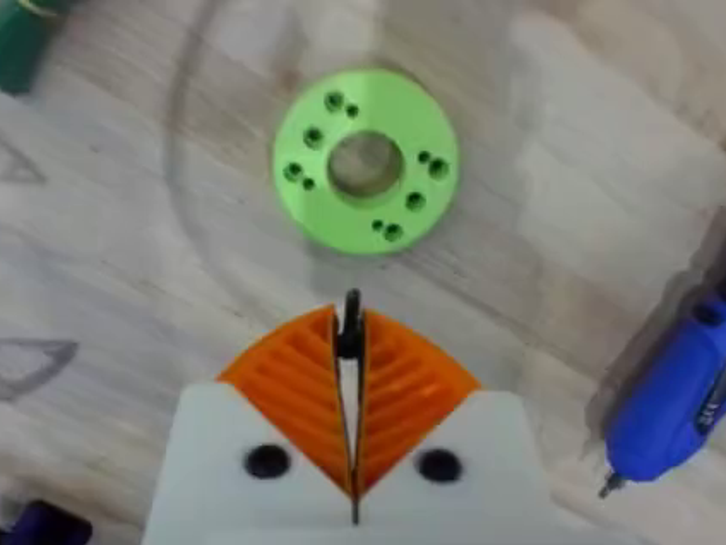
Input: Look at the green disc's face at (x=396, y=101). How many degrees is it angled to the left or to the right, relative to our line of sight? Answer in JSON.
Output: {"direction": "right", "degrees": 4}
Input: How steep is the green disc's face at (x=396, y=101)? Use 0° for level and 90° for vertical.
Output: 0 degrees
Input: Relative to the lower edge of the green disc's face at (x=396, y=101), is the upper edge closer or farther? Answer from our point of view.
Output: Closer
